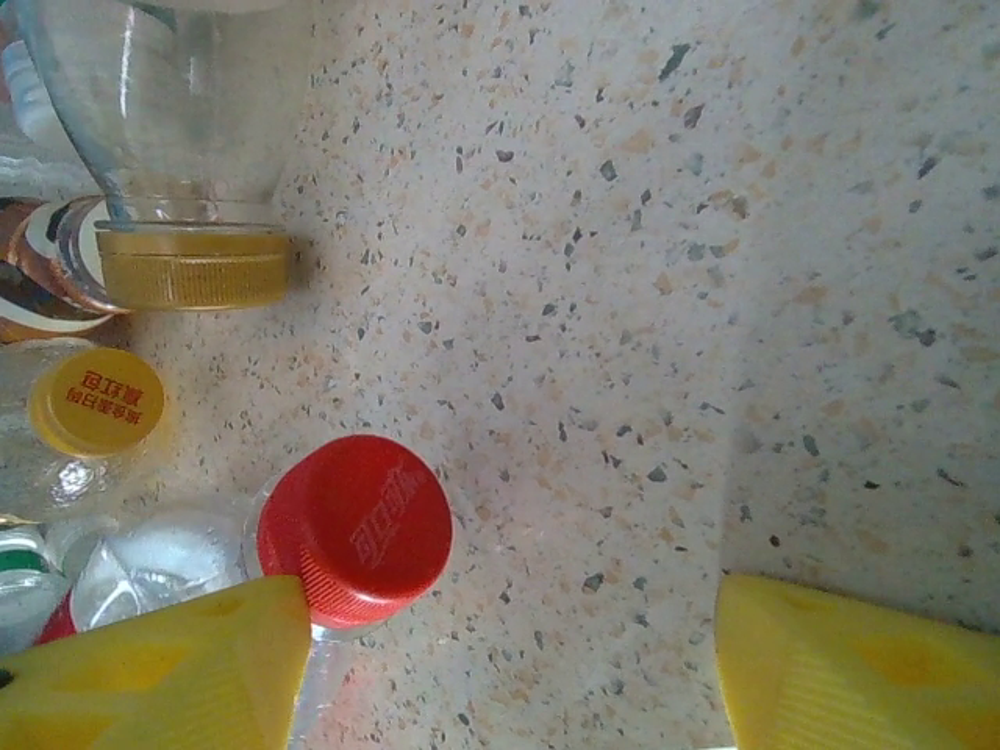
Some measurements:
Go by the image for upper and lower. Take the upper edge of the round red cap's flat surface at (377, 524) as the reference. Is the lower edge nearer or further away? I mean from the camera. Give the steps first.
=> Normal (right, down, forward): (0.49, -0.49, -0.72)
Result: Nearer
